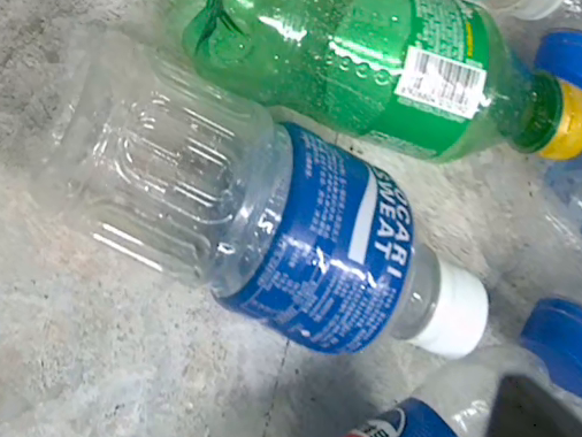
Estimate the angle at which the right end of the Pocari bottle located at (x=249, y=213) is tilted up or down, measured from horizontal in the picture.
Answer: 25° down.
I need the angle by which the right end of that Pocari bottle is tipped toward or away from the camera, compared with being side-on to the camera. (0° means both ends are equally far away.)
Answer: 22° away.
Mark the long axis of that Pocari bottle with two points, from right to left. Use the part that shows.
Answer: (x=486, y=323) and (x=46, y=119)
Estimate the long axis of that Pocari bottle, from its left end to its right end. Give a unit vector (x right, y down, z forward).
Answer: (0.86, 0.34, 0.38)
